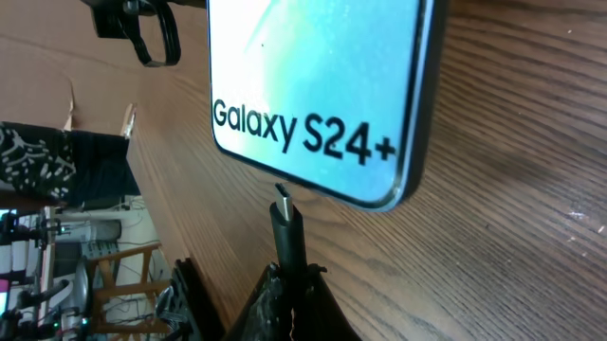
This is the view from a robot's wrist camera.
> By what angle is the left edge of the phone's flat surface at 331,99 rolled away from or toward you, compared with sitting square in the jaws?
46 degrees away
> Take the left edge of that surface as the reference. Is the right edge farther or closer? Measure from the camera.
closer
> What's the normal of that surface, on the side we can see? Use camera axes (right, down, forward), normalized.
x=-0.72, y=0.13, z=-0.68
